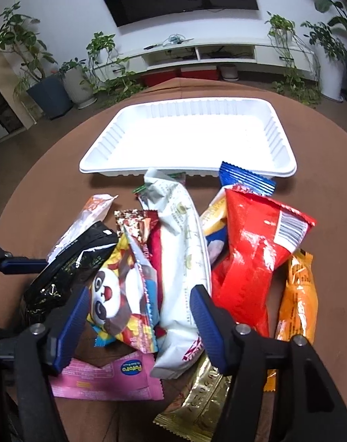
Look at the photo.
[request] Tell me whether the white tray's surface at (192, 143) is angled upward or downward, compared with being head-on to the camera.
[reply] Up
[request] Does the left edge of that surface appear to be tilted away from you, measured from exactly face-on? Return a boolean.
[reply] True
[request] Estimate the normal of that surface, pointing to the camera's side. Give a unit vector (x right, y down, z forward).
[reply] [-0.19, -0.55, -0.81]
